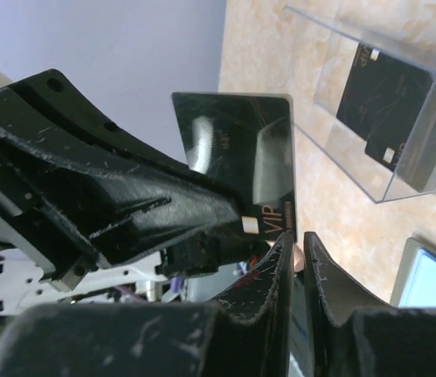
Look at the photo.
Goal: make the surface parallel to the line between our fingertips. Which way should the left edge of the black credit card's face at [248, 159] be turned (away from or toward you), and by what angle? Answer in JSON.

{"turn": "toward", "degrees": 10}

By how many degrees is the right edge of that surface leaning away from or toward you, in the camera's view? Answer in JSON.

{"direction": "toward", "degrees": 21}

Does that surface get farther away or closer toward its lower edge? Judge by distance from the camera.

Farther away.

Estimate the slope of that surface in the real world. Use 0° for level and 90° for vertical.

52°.

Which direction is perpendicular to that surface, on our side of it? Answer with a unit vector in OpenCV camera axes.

x=-0.36, y=0.57, z=-0.74

